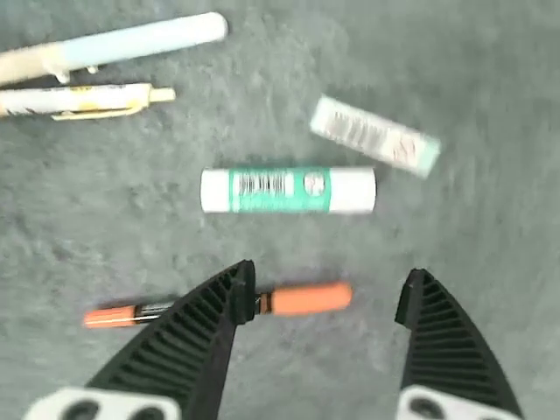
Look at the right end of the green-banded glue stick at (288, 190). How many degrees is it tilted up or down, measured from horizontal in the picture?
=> 0 degrees.
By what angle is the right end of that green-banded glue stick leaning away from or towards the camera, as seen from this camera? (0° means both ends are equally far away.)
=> Away by 3 degrees.
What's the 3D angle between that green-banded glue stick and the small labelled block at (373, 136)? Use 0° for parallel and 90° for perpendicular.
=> 20 degrees.
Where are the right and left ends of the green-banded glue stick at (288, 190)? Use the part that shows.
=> (375, 190) and (200, 190)
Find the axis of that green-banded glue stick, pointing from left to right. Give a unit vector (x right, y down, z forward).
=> [1.00, 0.00, 0.03]
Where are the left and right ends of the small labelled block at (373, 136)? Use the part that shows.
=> (313, 113) and (436, 160)
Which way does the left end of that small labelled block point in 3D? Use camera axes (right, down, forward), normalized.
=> [-0.94, -0.32, -0.11]
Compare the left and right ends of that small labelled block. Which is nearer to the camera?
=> Left.
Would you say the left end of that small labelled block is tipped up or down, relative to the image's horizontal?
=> Up.
